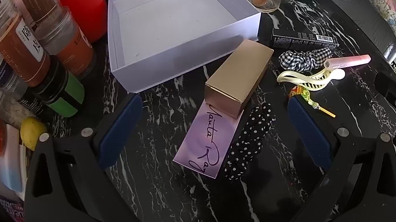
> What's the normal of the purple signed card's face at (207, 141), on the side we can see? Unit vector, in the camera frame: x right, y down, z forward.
[-0.11, -0.35, -0.93]
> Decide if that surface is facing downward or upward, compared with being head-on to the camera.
Up.
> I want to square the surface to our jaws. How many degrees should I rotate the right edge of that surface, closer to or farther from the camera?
Turn it farther from the camera by 3 deg.
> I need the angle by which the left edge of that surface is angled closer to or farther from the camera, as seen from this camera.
Farther by 4 deg.
